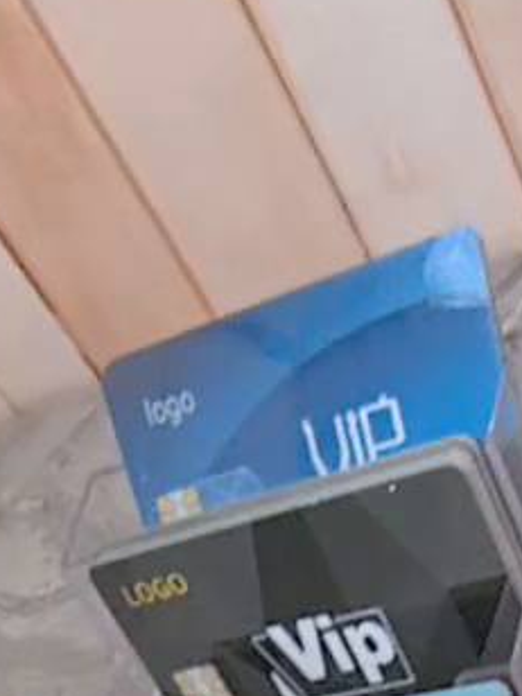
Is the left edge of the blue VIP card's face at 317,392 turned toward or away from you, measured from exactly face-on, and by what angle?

away by 36 degrees

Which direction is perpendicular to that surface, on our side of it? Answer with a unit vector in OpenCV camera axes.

x=-0.60, y=0.06, z=-0.79

